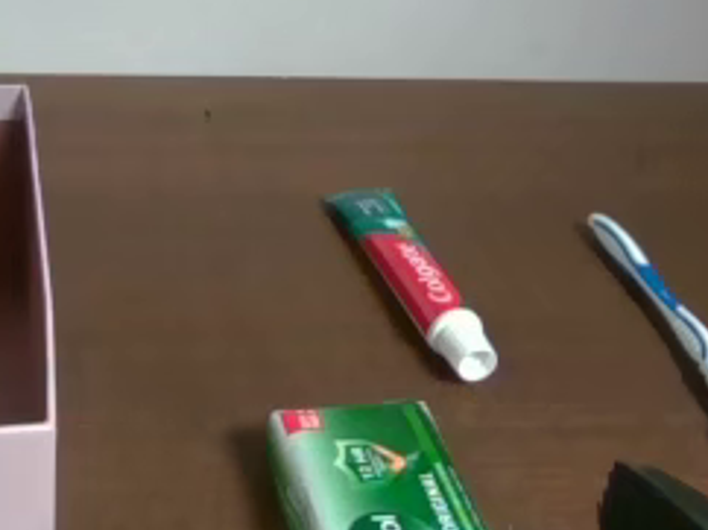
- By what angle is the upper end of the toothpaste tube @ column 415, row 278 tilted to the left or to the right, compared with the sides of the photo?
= 34° to the left.
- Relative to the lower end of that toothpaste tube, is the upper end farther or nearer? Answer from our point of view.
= Farther.
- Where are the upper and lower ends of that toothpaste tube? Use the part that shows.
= column 351, row 182 and column 482, row 379
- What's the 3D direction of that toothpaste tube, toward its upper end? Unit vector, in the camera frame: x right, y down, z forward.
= [-0.29, -0.53, 0.79]
